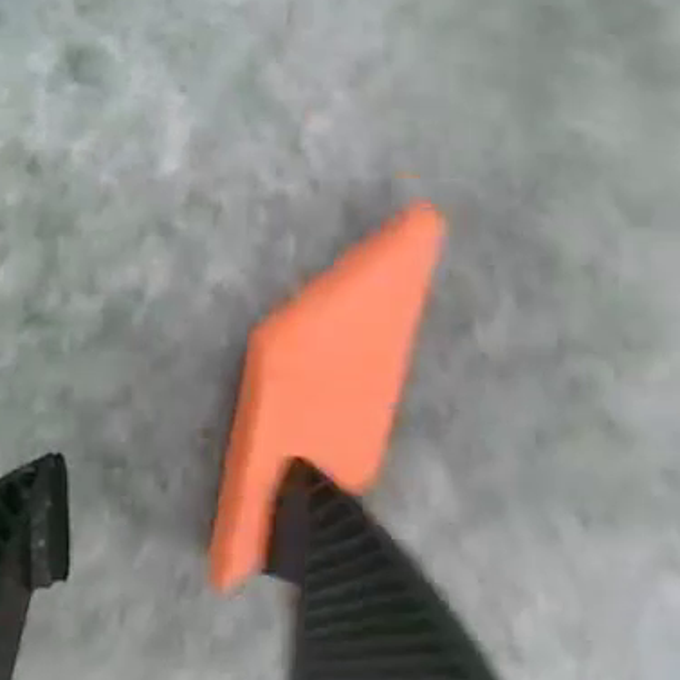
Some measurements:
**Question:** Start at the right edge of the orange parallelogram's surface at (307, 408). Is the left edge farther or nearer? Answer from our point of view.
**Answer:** Nearer

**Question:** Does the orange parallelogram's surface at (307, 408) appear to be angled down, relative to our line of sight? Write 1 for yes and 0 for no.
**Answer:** 1

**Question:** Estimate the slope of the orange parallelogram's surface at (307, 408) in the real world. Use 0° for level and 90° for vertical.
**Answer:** 10°

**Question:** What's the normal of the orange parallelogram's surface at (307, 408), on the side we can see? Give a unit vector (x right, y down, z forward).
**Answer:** x=0.53, y=0.39, z=-0.75

